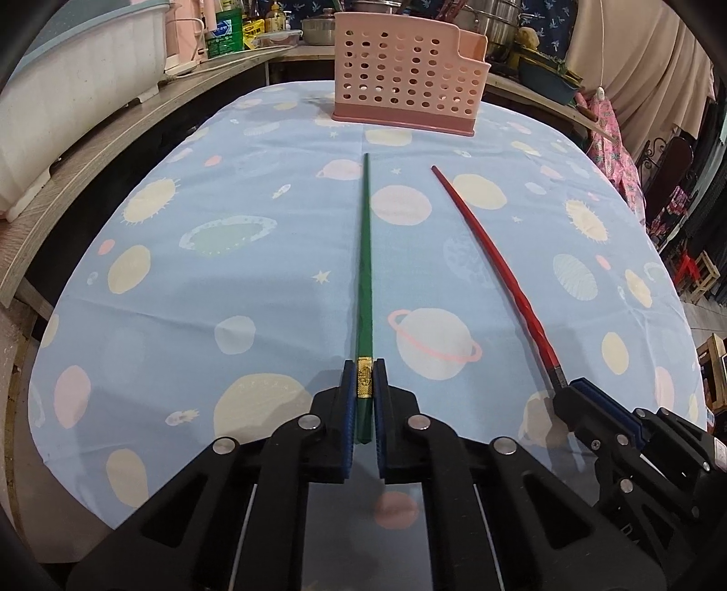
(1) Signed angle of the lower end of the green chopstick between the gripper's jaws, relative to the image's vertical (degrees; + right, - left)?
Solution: -1
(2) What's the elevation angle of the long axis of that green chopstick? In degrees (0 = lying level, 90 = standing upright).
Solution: 2°.
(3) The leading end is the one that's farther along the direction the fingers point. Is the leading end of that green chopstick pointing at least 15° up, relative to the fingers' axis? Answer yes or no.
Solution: Yes.
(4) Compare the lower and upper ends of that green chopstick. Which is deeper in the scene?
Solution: The upper end.
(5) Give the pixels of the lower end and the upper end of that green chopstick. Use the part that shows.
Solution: [363, 443] and [366, 153]
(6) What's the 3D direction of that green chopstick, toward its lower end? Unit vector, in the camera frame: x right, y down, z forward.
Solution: [-0.01, 0.82, -0.58]
